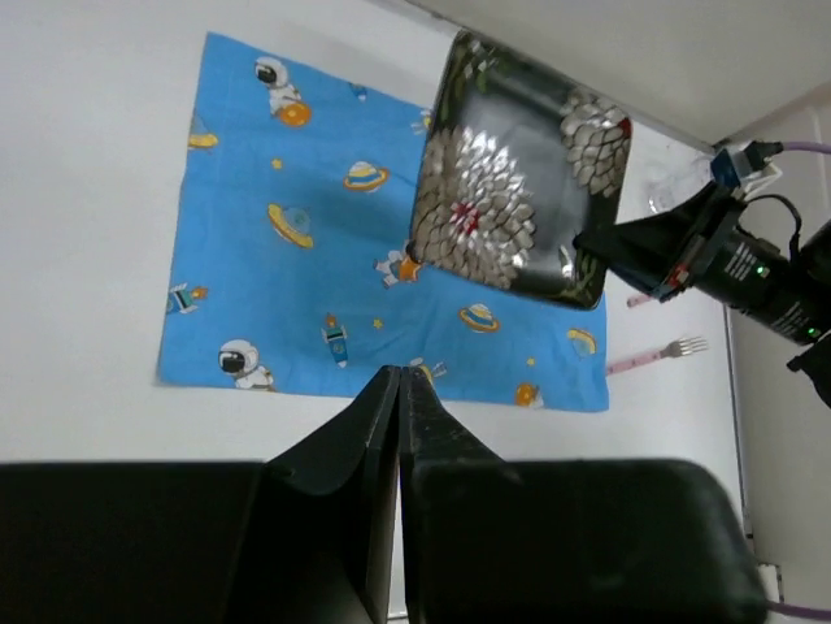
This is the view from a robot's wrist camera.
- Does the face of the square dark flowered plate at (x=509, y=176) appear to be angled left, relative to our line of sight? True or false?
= False.
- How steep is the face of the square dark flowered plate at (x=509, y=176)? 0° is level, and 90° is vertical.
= 17°.
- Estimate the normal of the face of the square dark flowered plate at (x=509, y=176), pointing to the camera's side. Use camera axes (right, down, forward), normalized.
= [0.41, 0.10, -0.91]
